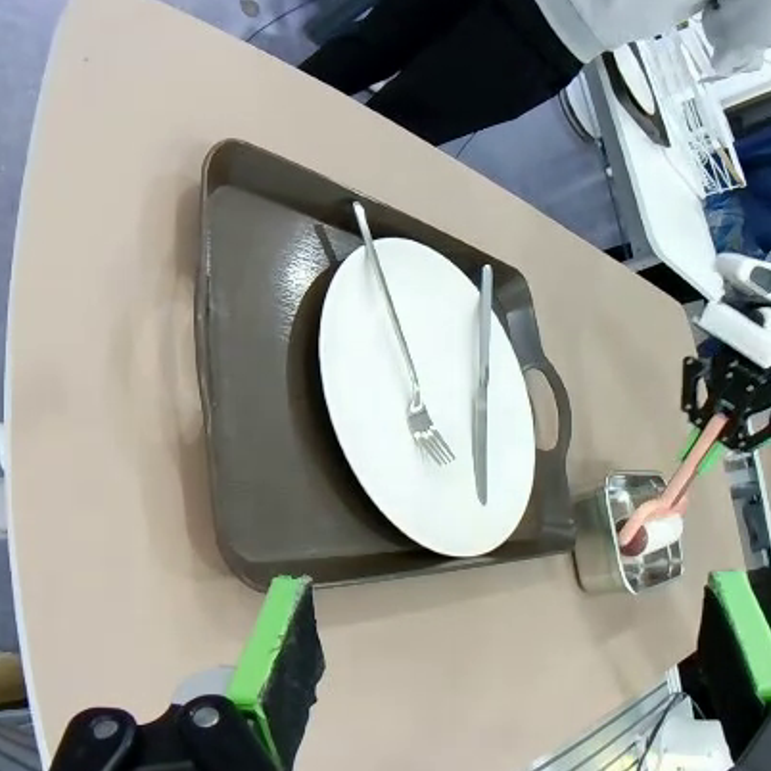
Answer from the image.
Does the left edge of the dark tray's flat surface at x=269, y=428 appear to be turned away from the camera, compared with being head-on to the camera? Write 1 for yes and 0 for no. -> 0
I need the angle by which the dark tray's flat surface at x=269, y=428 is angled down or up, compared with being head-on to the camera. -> 16 deg up.
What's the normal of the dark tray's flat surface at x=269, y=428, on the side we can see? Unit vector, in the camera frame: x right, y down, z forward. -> x=0.67, y=-0.28, z=-0.69
